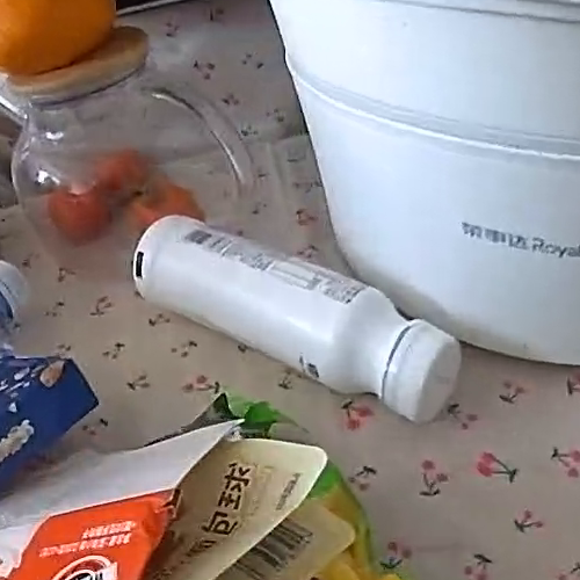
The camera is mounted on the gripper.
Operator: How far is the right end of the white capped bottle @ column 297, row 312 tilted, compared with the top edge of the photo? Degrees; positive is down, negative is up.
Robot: 26
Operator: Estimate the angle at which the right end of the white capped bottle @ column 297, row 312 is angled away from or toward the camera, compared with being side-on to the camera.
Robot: toward the camera by 31 degrees
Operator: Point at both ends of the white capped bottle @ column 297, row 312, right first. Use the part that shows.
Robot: column 451, row 395 and column 136, row 242
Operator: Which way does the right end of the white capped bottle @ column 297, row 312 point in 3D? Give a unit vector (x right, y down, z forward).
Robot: [0.79, 0.34, -0.50]
